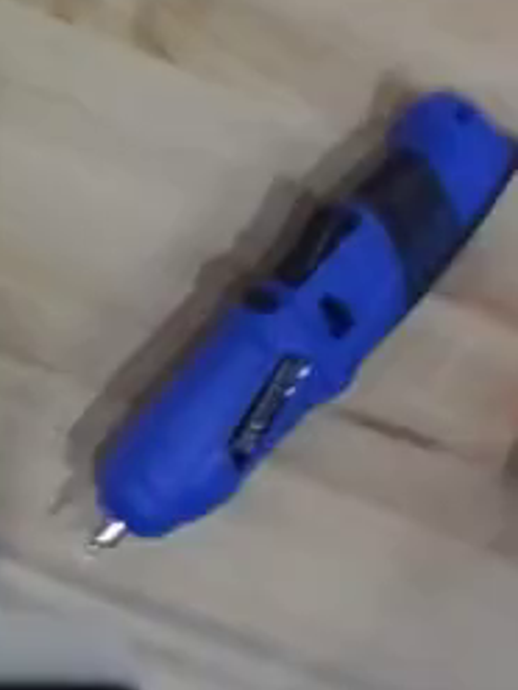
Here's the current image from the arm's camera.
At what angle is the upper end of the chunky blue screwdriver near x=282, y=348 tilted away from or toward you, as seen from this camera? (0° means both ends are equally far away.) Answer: 5° away
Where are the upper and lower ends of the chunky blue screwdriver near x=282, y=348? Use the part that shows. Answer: x=503, y=117 and x=92, y=548
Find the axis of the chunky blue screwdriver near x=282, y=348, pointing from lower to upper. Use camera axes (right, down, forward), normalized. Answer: (0.63, -0.77, 0.07)
